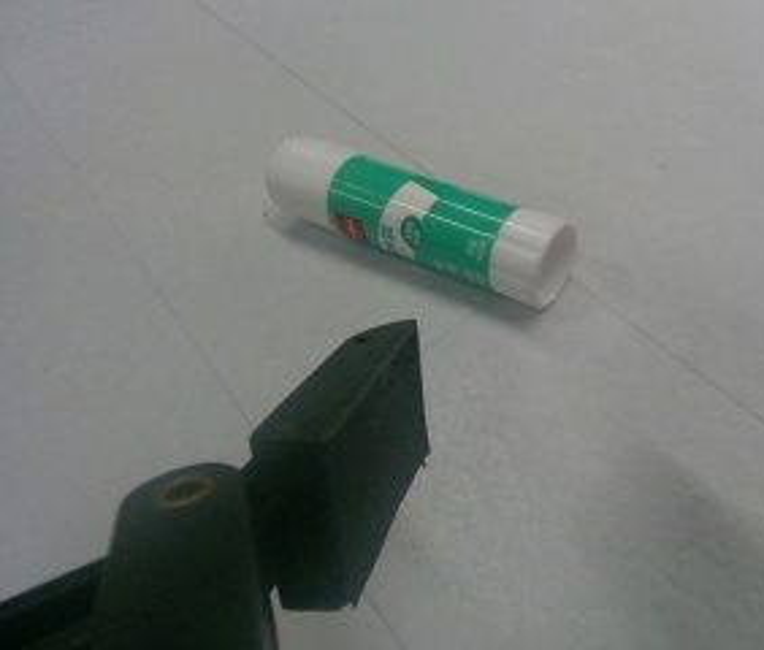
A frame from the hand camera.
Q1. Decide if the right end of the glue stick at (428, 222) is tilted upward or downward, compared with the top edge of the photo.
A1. Down

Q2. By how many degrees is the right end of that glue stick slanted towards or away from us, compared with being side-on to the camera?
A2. 34° towards

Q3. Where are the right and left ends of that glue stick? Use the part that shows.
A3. (567, 274) and (268, 163)

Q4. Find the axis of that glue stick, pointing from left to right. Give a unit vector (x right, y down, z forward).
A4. [0.77, 0.36, -0.53]

